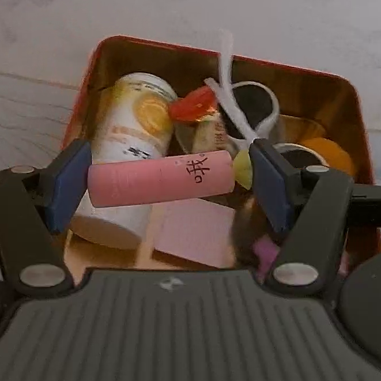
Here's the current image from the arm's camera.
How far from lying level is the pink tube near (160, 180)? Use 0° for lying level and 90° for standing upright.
6°

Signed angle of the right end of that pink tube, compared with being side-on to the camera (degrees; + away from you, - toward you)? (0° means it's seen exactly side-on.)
6

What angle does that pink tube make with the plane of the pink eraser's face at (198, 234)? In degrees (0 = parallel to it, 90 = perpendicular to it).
13°

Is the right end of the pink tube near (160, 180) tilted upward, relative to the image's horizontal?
yes

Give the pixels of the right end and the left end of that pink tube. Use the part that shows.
(232, 168) and (87, 189)

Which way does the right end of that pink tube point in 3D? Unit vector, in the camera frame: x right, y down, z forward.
(0.97, -0.16, 0.16)

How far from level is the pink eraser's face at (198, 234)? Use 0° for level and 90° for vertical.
8°

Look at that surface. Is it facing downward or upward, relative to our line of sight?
upward

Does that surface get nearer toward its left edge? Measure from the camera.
yes

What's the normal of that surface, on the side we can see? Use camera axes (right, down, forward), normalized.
(0.31, -0.39, -0.87)

